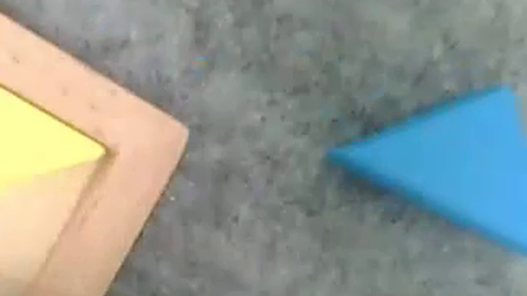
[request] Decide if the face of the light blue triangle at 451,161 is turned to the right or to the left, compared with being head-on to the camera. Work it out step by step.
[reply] Normal (right, down, forward): [0.46, 0.03, -0.89]
Result: Right
